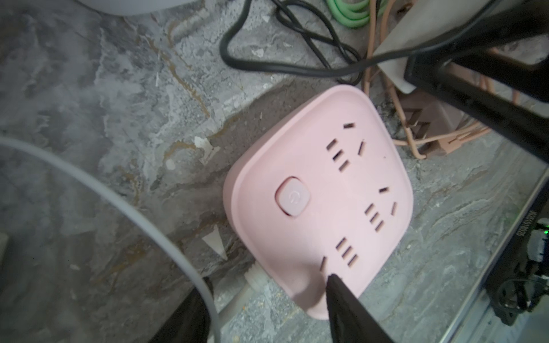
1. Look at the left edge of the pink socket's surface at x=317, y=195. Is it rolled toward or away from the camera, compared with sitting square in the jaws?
toward
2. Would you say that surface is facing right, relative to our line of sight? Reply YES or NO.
YES
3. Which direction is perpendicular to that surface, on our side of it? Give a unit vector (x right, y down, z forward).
[0.36, 0.03, -0.93]
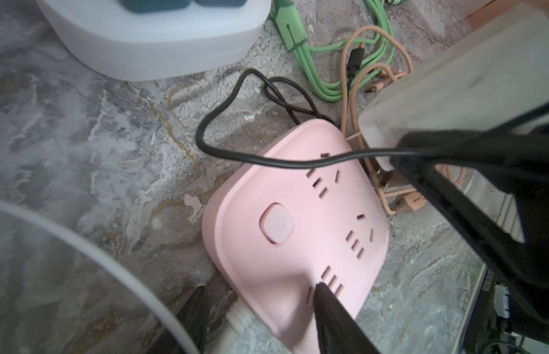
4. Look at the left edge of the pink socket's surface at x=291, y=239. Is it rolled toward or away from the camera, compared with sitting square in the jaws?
toward
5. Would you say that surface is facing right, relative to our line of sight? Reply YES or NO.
YES
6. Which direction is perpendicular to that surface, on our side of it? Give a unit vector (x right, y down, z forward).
[0.49, -0.12, -0.86]
